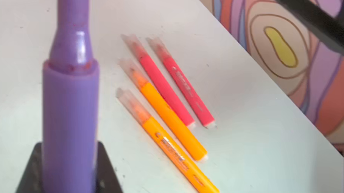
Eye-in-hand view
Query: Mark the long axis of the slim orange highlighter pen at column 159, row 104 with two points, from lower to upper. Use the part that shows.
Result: column 204, row 160 and column 122, row 58
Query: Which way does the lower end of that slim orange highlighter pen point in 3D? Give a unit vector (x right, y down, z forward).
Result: (0.64, 0.76, 0.07)
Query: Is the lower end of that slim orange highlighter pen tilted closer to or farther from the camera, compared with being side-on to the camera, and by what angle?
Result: 4° farther
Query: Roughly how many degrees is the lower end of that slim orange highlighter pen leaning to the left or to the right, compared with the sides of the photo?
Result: 39° right
